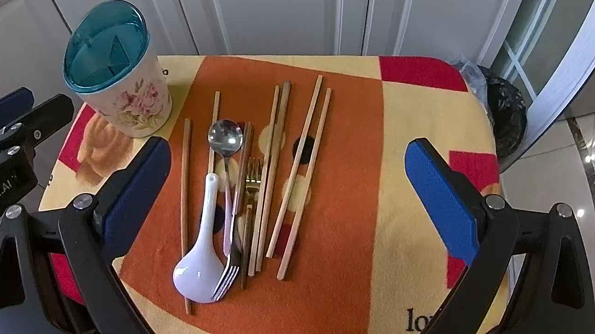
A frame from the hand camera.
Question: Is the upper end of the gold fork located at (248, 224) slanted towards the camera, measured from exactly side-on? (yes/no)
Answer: No.

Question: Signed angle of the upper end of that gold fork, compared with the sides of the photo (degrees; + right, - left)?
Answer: 6

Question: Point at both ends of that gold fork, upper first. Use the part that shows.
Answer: (255, 158) and (243, 288)

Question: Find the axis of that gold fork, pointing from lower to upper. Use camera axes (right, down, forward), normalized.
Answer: x=0.02, y=-0.91, z=0.41

